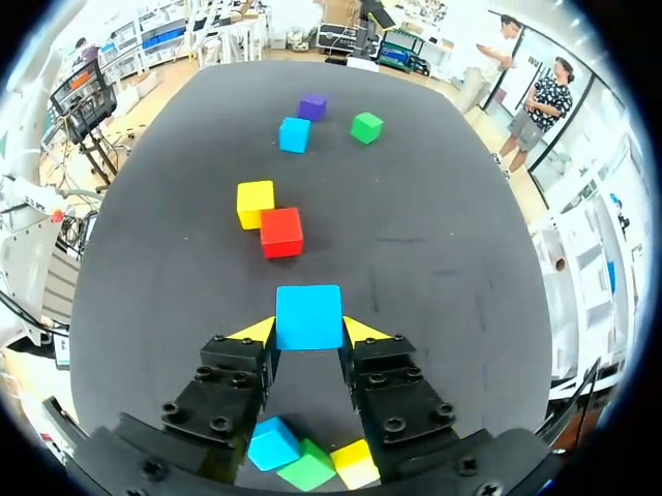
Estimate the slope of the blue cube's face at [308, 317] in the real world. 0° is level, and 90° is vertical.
5 deg.
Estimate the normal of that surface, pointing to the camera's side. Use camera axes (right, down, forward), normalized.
[0.08, -0.39, -0.92]
